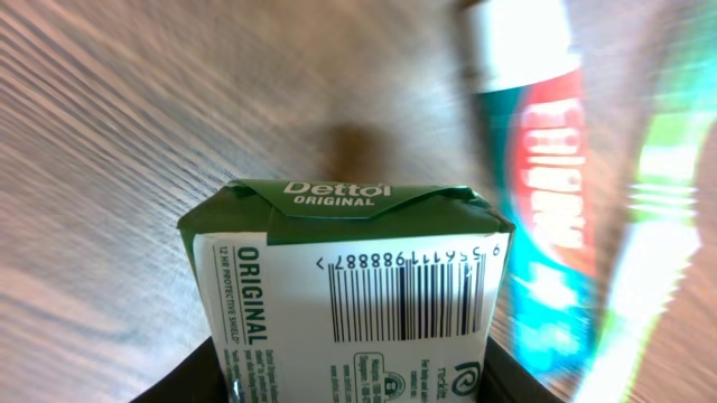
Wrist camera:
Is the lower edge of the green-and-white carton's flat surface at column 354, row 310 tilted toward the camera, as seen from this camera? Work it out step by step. Normal (right, down, forward): x=0.02, y=0.37, z=-0.93
Result: No
